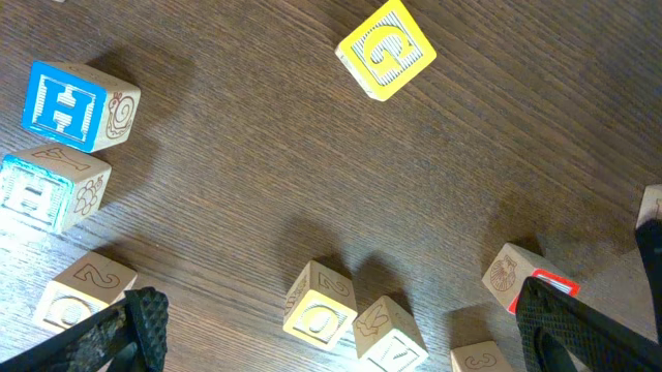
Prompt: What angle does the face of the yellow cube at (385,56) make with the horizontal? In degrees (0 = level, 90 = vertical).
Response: 0°.

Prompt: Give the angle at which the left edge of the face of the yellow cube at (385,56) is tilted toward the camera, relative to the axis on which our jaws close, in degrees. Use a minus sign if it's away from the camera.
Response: 2

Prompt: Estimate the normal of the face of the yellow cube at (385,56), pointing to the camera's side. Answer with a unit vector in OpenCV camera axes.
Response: x=0.03, y=0.29, z=-0.96

